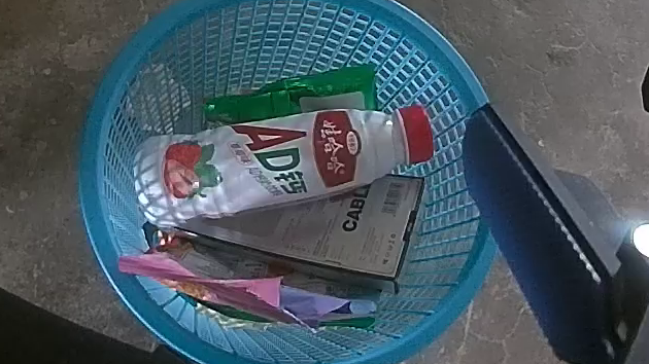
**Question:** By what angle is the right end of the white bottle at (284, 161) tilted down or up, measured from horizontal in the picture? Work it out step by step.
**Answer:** Ends: right (431, 127); left (135, 187)
Result: 11° up.

